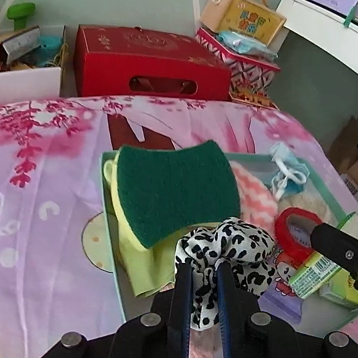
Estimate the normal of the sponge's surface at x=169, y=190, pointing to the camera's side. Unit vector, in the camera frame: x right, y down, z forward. [0.40, -0.32, -0.86]
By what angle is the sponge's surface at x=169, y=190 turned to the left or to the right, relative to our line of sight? right by 22 degrees
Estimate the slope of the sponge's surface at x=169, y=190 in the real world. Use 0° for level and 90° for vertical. 24 degrees
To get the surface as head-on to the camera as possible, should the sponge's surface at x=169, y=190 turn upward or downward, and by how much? turn it down by 18 degrees
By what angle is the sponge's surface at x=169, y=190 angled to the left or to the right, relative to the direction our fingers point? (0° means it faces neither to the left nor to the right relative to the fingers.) right by 31 degrees
